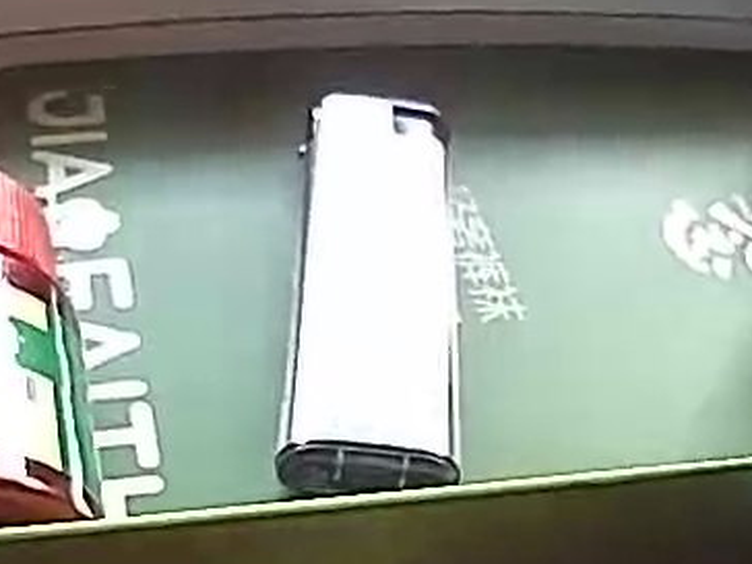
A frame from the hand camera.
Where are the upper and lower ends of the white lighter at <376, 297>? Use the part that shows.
<383, 94> and <367, 500>
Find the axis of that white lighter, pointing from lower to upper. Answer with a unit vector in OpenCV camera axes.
[0.03, -0.65, 0.76]
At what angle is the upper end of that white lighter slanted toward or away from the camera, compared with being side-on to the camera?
Away by 50 degrees
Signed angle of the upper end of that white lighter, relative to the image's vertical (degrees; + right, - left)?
2
